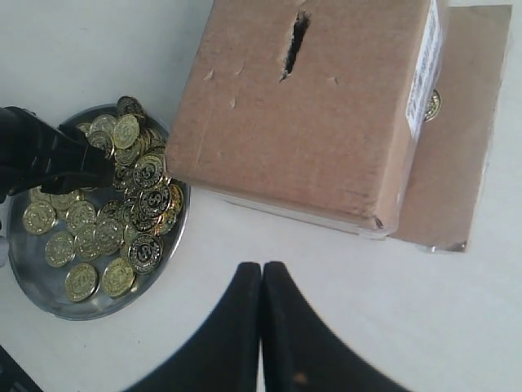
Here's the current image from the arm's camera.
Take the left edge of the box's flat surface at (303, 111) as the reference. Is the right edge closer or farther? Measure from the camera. closer
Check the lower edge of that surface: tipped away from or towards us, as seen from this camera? towards
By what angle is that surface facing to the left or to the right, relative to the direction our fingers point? 23 degrees left
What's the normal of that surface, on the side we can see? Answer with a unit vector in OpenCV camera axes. x=-0.31, y=-0.18, z=-0.93
